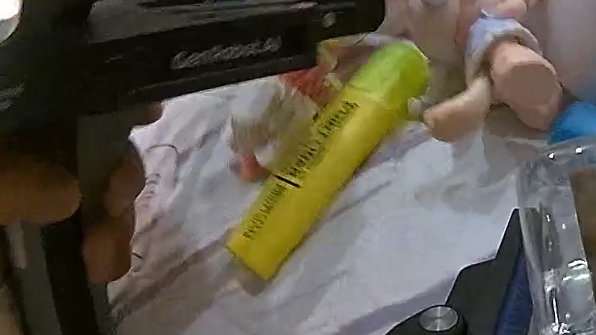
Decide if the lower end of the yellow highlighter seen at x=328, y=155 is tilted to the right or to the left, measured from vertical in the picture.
Left.
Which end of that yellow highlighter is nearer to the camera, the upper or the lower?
Lower.
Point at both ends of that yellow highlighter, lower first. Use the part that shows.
x=247, y=266 and x=418, y=49
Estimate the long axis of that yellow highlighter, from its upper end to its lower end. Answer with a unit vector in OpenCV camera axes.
(-0.63, 0.74, -0.21)
